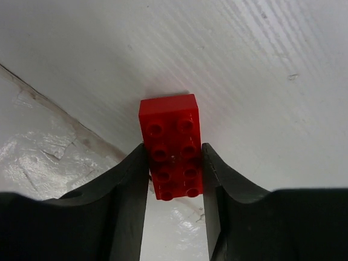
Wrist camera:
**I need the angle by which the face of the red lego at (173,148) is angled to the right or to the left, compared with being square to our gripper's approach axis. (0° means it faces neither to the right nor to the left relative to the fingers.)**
Right by 4°.

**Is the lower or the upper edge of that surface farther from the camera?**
Lower.

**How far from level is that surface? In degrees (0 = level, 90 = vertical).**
3°.

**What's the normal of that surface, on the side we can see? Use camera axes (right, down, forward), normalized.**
[0.03, 0.51, -0.86]

